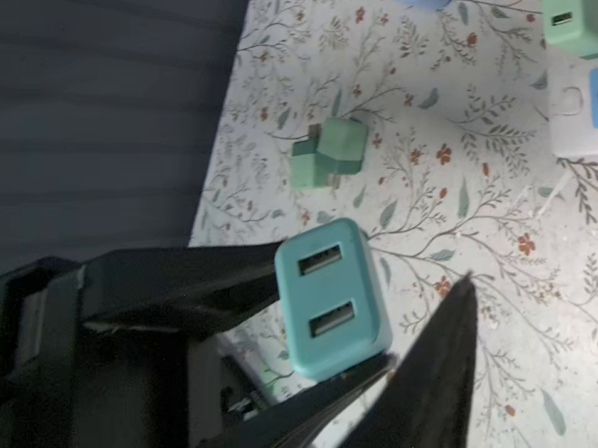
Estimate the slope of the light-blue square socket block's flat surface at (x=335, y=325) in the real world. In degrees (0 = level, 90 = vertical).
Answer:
56°
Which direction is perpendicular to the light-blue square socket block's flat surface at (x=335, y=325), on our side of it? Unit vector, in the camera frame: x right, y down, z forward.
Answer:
[-0.16, -0.27, -0.95]
